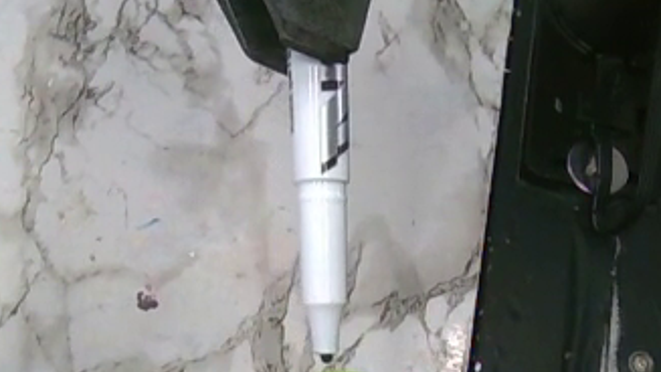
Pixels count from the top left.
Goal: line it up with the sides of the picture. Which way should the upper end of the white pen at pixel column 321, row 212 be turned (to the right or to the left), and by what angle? Turn it right by 1°
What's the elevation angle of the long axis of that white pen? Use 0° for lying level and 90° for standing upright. 25°
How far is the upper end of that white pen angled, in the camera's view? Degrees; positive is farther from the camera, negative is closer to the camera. 4
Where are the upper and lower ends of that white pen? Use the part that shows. column 318, row 51 and column 325, row 361
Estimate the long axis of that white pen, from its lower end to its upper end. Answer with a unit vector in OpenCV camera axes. (-0.01, -1.00, 0.09)
